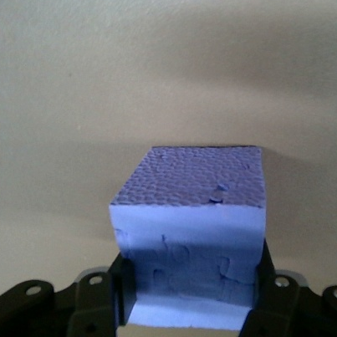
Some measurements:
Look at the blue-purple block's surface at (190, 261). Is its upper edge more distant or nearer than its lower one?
Nearer

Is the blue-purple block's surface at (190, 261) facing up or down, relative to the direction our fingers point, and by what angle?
14° down

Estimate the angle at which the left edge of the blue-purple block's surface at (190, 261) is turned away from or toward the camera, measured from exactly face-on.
9° away

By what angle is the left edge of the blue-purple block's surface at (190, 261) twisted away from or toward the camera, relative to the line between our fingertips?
3° away

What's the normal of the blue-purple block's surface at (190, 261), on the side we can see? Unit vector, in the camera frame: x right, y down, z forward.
x=-0.20, y=0.41, z=-0.89

